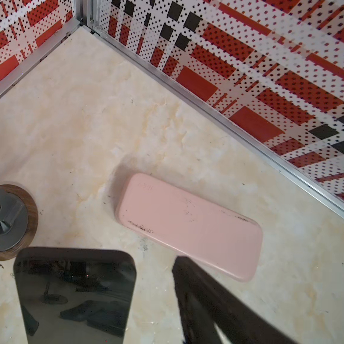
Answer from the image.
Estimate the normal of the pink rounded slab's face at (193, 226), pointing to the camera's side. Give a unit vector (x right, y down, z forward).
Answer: x=0.37, y=-0.21, z=-0.91
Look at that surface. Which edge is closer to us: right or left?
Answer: The left edge.
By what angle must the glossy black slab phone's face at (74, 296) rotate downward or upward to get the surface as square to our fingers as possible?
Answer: Turn it 1 degree upward.
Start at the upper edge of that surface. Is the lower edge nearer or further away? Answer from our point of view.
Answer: Further away.
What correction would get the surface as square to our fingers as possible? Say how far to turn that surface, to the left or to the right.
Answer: Turn it 2 degrees to the right.
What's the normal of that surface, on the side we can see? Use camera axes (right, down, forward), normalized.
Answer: x=0.35, y=0.50, z=-0.79
